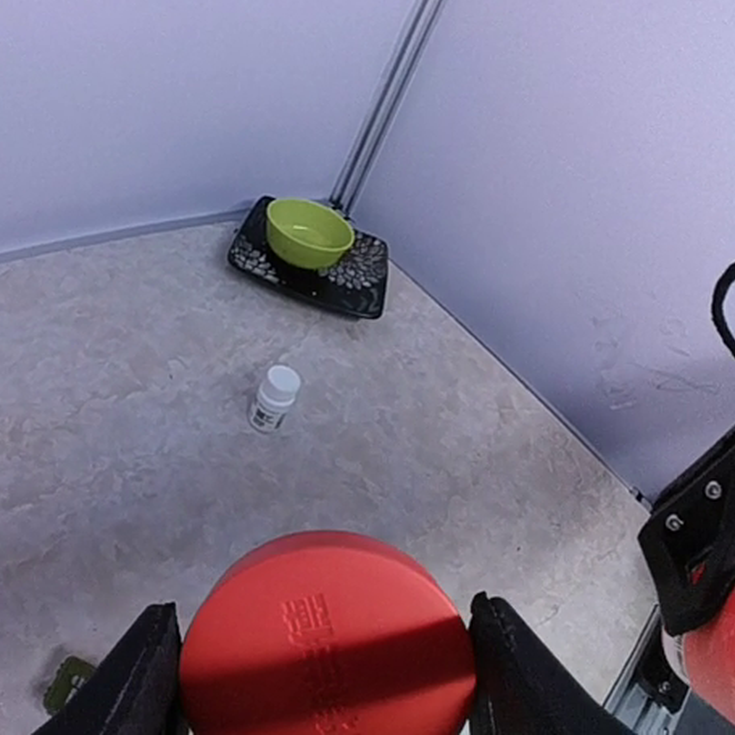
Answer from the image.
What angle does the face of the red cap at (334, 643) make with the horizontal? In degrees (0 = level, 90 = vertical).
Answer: 33°
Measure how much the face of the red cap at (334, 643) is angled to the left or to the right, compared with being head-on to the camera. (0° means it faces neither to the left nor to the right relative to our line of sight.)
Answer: 2° to the right
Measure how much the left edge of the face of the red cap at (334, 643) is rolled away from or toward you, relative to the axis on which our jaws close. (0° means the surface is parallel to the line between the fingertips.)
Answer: 1° toward me
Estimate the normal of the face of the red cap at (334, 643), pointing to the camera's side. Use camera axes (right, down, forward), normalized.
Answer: x=0.08, y=-0.33, z=-0.94
